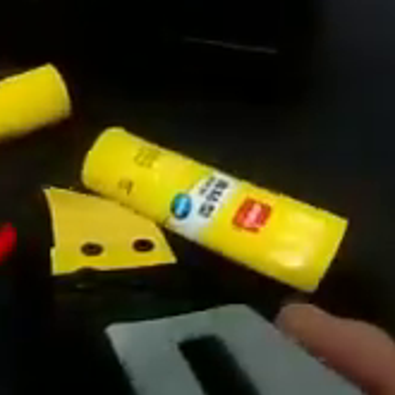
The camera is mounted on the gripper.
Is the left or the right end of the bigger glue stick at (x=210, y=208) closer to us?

The right end.

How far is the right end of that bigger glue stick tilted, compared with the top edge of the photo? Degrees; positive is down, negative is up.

25

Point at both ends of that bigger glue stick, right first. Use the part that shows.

(x=331, y=260) and (x=90, y=150)

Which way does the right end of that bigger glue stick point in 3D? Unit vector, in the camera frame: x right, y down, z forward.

(0.87, 0.43, -0.25)

